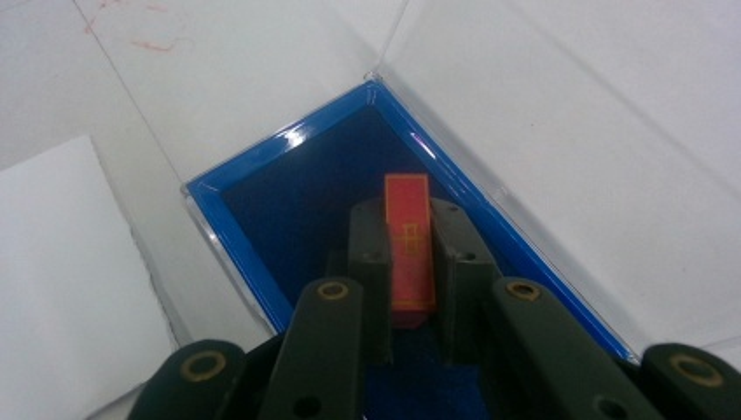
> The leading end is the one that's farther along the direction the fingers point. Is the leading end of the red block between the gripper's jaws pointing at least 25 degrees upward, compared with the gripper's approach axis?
Yes
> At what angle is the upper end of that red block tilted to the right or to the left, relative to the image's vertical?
To the left by 4 degrees
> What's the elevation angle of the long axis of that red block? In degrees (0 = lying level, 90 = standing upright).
3 degrees
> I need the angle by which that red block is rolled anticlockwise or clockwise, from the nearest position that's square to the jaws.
Anticlockwise by 2 degrees
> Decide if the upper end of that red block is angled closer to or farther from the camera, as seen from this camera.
Farther from the camera
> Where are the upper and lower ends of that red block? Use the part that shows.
x=404, y=173 and x=416, y=328
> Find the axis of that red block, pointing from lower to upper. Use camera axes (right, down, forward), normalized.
x=-0.03, y=-0.91, z=0.42
